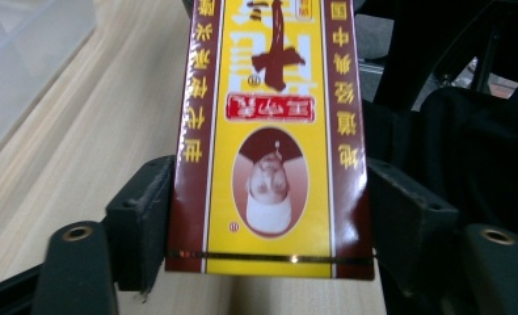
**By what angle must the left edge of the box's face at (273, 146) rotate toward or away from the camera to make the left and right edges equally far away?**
turn it 6° away from the camera

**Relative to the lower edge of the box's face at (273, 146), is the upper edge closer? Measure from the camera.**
no

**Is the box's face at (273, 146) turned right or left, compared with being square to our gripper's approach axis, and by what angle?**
1° left

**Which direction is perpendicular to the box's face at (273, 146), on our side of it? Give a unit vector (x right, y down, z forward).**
[0.05, -0.30, -0.95]

